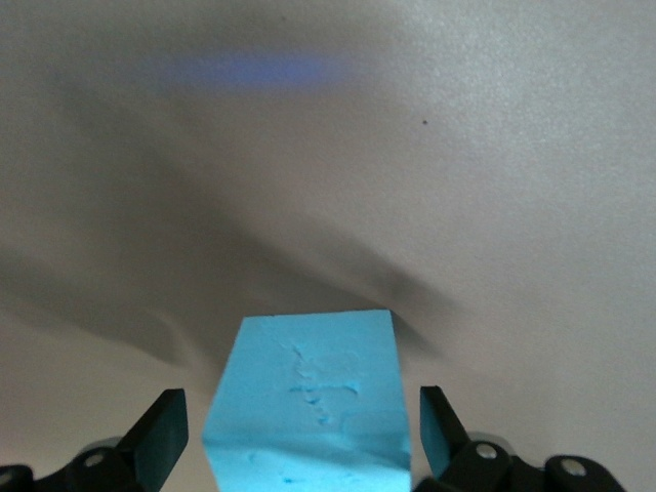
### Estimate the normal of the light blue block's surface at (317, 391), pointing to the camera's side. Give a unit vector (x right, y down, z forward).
(-0.07, -0.90, -0.42)

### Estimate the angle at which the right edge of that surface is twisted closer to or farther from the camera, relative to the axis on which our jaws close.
Closer by 4 deg.

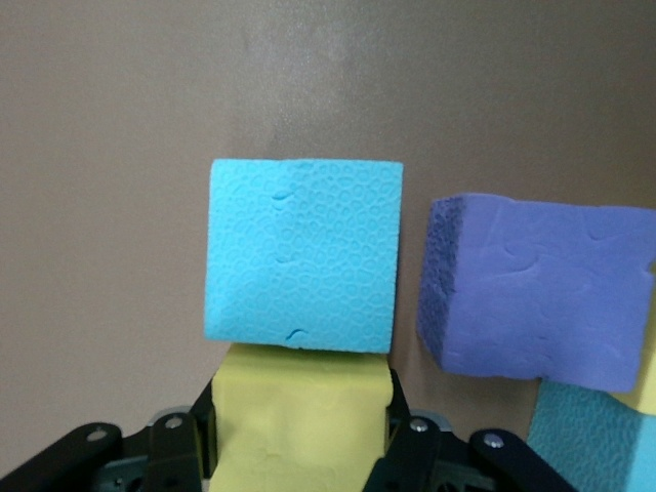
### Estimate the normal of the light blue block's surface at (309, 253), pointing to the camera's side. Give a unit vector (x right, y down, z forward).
(-0.05, 0.05, -1.00)

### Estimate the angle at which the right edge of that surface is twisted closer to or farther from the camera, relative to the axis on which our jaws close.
Closer by 2 deg.

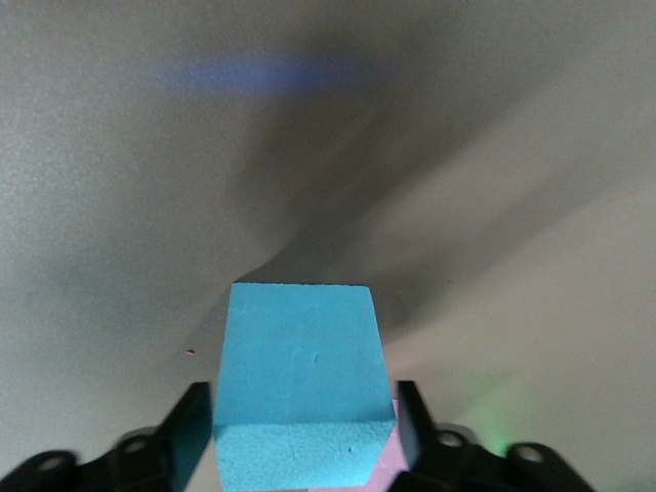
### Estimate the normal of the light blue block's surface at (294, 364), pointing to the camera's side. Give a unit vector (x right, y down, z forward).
(0.12, -0.78, -0.61)

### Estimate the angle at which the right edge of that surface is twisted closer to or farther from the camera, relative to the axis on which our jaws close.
Farther by 7 deg.

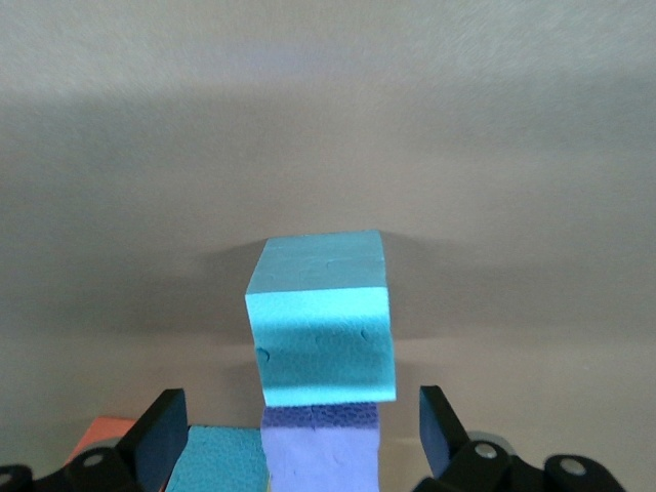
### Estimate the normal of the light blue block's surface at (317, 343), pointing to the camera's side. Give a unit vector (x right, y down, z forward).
(-0.03, 0.35, -0.94)

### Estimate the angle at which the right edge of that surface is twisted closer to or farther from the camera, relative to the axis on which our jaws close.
Closer by 2 deg.

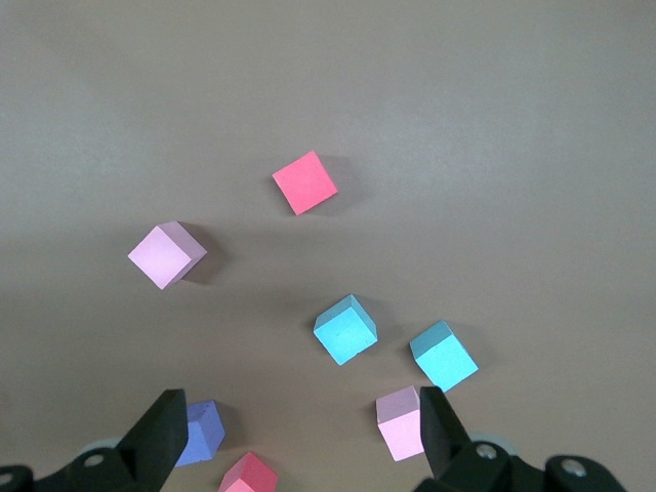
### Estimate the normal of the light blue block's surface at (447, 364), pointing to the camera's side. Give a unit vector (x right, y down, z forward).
(-0.16, 0.10, -0.98)

